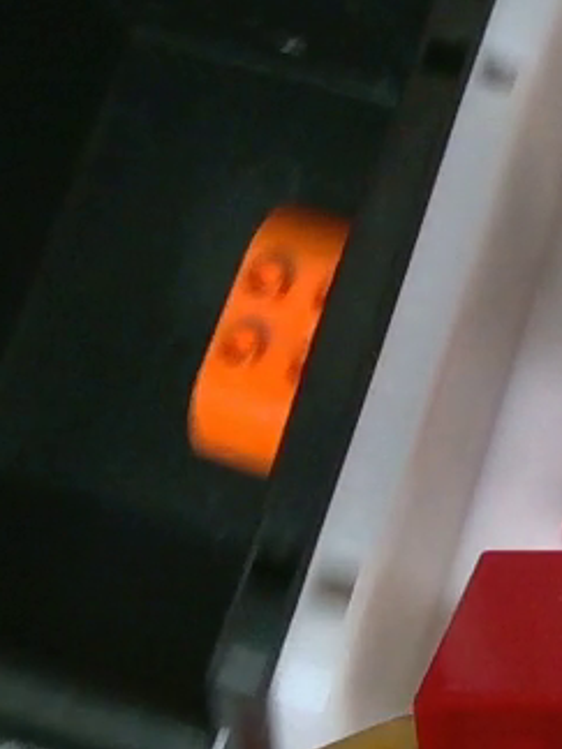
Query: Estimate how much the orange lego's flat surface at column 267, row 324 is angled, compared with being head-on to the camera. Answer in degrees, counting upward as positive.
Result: 12
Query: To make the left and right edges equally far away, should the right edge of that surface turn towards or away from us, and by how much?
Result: Turn it 21° away from us.
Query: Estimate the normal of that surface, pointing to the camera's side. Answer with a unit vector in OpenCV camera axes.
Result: (-0.35, -0.14, -0.93)
